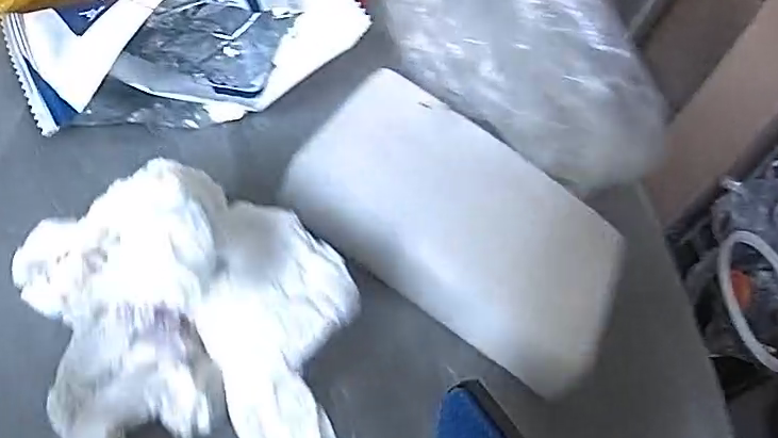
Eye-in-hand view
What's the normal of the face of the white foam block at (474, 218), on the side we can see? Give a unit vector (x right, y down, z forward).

(0.36, -0.50, -0.79)

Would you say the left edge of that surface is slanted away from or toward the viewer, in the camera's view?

Toward.

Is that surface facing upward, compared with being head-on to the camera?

Yep.

